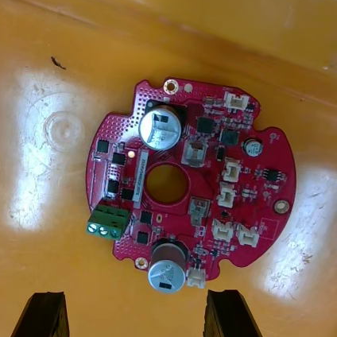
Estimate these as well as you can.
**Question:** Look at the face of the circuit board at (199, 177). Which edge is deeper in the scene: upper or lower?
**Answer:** The lower edge

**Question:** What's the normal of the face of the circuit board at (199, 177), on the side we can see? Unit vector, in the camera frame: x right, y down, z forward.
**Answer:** [-0.09, 0.28, -0.96]

